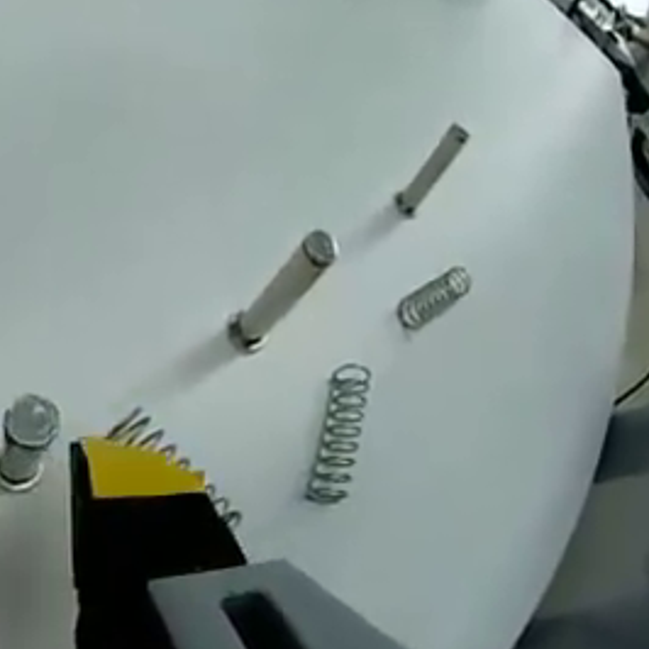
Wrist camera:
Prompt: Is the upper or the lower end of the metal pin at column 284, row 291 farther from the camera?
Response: the lower end

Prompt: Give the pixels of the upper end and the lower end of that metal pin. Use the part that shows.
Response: column 331, row 236 and column 234, row 344

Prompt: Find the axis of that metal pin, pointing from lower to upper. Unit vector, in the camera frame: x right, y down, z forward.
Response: x=0.52, y=-0.45, z=-0.73

